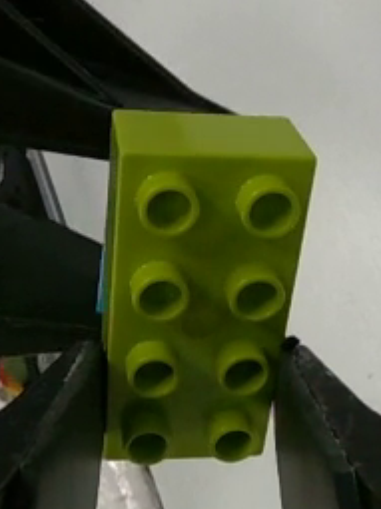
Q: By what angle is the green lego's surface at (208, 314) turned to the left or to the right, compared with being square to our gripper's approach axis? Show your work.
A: Normal (right, down, forward): x=0.10, y=0.45, z=-0.89
Fingers: x=0.01, y=-0.76, z=0.65
Result: To the right by 7 deg.
